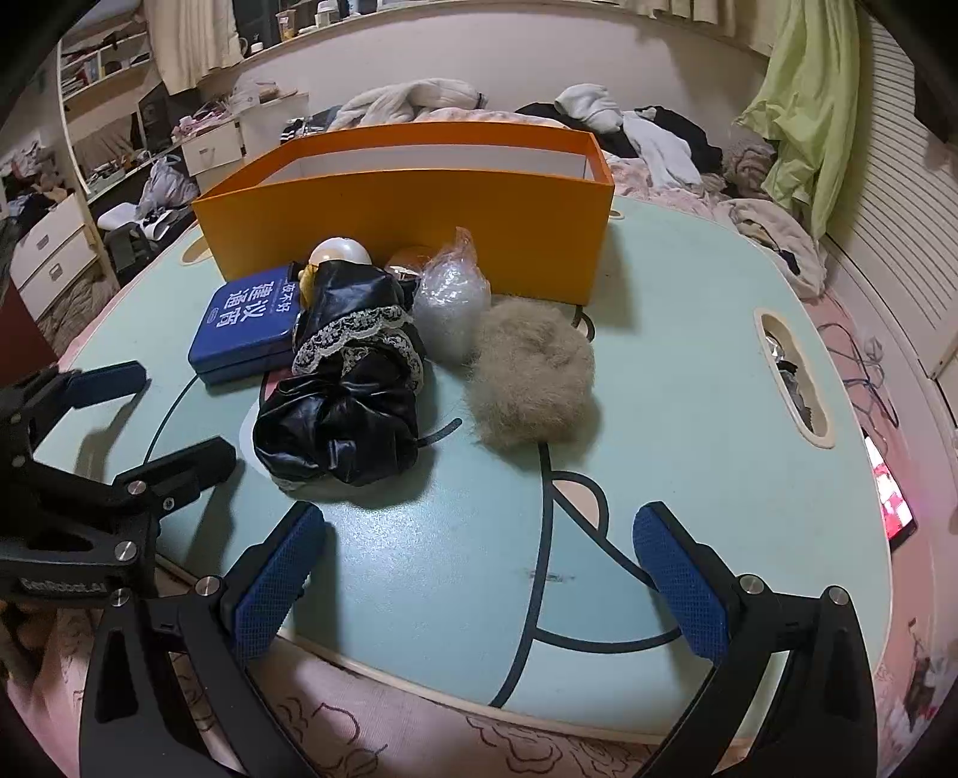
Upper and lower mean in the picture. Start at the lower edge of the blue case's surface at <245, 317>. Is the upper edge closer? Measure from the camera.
No
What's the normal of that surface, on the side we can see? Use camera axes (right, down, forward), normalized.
x=0.00, y=-0.60, z=-0.80
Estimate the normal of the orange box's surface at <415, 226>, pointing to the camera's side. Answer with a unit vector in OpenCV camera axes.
x=-0.15, y=0.79, z=-0.60
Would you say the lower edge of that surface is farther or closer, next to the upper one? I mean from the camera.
Farther
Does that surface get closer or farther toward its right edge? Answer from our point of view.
Closer
